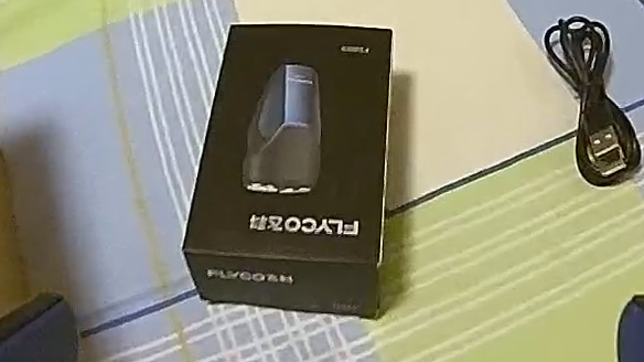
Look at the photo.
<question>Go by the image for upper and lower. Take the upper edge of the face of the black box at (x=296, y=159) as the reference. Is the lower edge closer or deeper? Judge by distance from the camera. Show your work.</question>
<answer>Normal (right, down, forward): (-0.06, -0.54, -0.84)
Result: Closer</answer>
